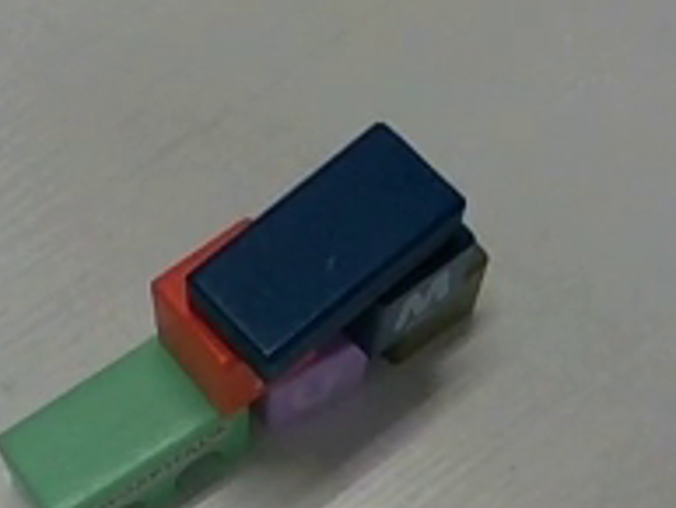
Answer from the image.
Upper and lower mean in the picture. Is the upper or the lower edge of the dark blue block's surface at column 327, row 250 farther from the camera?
Upper.
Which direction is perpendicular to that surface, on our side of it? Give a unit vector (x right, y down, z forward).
(0.07, -0.45, -0.89)
